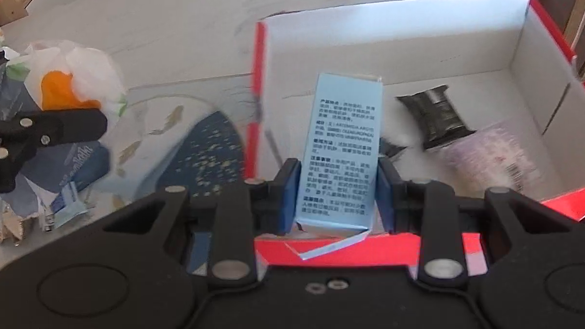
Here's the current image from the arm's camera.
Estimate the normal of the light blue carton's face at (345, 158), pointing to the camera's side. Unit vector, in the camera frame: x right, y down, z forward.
(-0.02, -0.34, -0.94)

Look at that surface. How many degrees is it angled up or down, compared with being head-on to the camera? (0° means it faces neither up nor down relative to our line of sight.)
21° up

